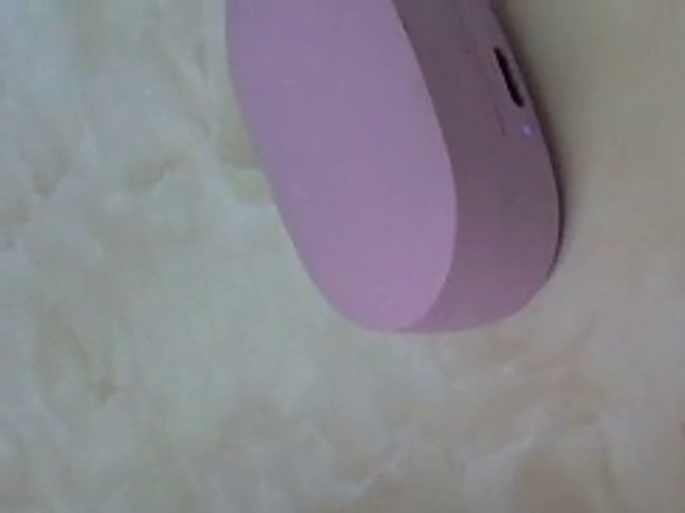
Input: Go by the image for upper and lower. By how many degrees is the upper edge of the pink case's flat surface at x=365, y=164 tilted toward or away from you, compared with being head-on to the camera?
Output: Toward by 2°.
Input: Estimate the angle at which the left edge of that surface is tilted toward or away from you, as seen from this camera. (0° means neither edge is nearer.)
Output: Away by 53°.
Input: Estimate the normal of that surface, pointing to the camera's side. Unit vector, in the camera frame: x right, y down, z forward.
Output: [-0.81, 0.08, -0.58]
